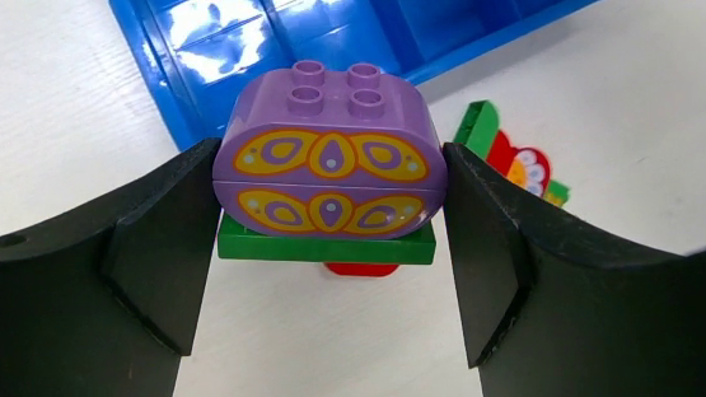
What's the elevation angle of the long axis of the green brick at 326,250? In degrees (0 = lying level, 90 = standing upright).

6 degrees.

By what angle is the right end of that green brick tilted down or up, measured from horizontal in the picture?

Down by 2 degrees.

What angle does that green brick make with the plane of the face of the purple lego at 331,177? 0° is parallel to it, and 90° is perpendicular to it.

1 degree.

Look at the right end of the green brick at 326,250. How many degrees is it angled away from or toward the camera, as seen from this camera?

Away from the camera by 2 degrees.

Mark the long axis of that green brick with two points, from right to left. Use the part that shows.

434,254 and 217,245

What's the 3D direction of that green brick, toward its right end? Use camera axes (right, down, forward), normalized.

[1.00, 0.05, 0.09]

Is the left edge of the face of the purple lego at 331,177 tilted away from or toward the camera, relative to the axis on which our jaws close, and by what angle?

Toward the camera by 2 degrees.

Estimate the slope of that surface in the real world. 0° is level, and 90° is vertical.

31 degrees.

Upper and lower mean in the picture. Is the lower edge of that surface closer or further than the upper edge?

Further.

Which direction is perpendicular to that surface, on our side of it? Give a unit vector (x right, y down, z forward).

[0.02, 0.61, -0.79]

